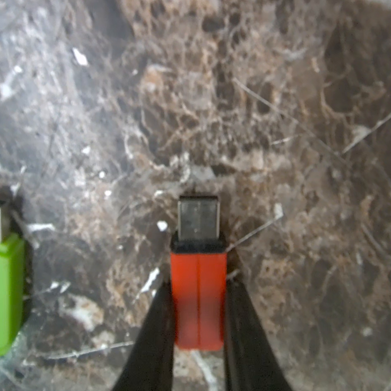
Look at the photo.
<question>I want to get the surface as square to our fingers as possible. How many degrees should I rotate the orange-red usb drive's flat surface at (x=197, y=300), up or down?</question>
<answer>turn it down by 10 degrees</answer>
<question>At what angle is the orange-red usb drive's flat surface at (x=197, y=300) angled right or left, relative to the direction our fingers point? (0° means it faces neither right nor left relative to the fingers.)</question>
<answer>0 degrees</answer>
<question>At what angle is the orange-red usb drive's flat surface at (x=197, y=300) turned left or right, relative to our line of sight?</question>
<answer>left by 1 degree</answer>
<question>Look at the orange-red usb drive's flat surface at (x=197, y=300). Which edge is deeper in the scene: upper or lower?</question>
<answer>the lower edge</answer>
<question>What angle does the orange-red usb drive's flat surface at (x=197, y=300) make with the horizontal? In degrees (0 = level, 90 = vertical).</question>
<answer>3 degrees</answer>
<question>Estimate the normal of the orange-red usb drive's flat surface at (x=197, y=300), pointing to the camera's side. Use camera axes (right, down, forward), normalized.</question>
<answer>[-0.02, 0.45, -0.89]</answer>
